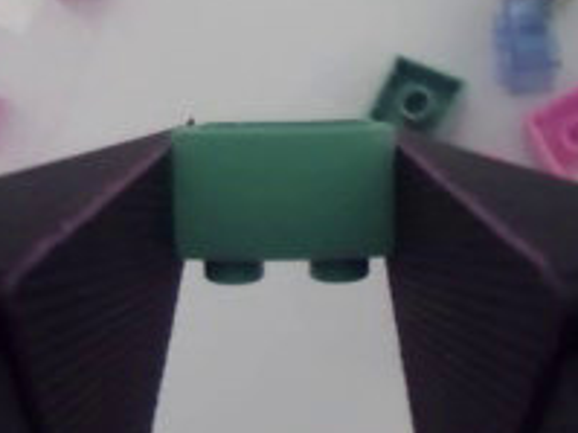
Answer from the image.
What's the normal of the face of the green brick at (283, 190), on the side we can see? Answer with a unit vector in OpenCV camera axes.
x=0.00, y=0.24, z=-0.97
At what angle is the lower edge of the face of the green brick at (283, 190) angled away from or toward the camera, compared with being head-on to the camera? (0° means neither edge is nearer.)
12 degrees away
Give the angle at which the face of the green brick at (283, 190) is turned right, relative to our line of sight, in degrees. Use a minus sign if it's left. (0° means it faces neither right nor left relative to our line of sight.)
-1
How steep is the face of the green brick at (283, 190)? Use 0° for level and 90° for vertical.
26 degrees
